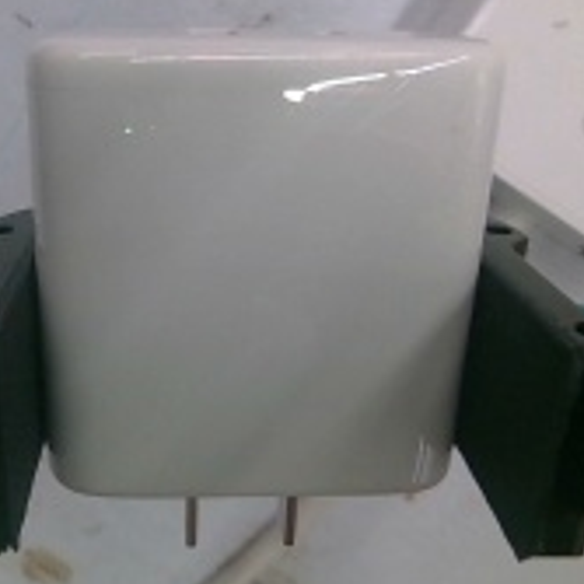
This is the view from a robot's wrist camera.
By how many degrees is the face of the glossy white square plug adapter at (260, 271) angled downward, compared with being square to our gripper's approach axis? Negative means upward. -1
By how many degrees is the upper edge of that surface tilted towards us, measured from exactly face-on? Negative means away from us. 17
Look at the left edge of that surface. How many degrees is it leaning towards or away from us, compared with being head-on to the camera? towards us by 7°
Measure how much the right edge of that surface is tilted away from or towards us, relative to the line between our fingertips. 0°
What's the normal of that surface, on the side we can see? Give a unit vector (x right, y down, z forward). [0.16, 0.32, -0.93]
